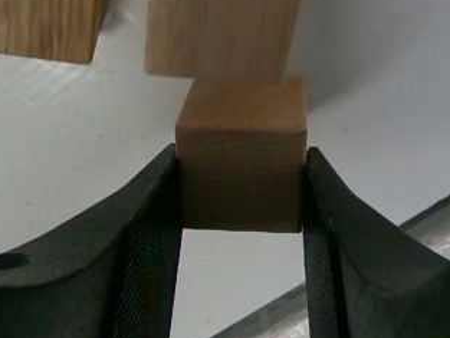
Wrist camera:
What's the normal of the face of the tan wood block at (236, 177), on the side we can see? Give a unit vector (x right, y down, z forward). x=-0.07, y=0.60, z=-0.80
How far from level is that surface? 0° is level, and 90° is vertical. 9 degrees
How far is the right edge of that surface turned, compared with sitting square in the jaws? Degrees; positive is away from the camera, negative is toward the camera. 0
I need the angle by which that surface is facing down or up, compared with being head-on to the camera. down by 38 degrees
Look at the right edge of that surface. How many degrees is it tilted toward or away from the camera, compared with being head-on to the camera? toward the camera by 4 degrees
